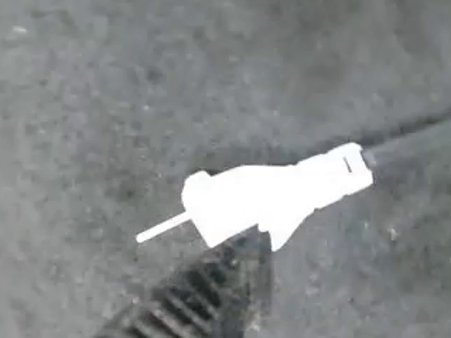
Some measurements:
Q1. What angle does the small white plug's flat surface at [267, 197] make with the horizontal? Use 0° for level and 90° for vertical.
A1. 1°.

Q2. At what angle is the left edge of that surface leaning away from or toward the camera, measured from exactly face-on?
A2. 4° away from the camera.

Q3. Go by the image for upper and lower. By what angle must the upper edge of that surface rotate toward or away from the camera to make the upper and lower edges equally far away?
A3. Turn it 37° away from the camera.

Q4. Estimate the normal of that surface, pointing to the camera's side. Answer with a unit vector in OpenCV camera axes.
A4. (-0.11, 0.56, -0.82)

